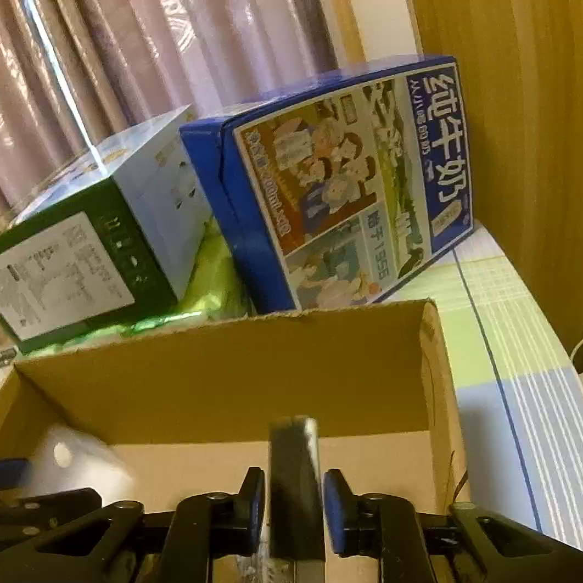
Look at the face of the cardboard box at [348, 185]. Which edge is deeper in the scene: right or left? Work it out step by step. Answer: Normal (right, down, forward): [0.57, 0.32, -0.76]
Result: the right edge
